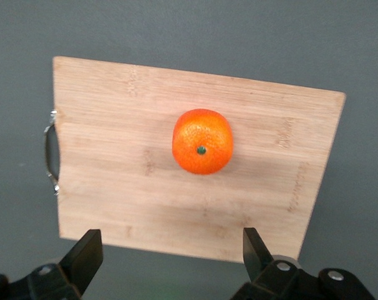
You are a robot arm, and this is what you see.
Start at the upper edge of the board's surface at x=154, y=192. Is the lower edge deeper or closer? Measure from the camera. deeper
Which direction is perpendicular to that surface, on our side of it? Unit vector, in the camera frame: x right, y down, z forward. x=-0.05, y=0.26, z=-0.96
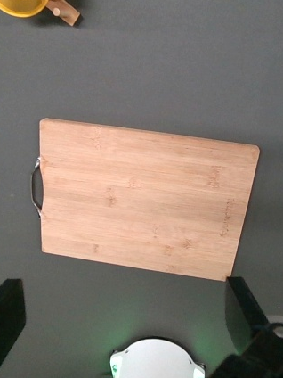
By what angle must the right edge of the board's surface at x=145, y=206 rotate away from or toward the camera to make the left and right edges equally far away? turn it away from the camera by 8°
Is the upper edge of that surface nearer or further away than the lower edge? nearer
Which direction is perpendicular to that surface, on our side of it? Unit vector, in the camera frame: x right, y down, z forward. x=-0.14, y=0.40, z=-0.91
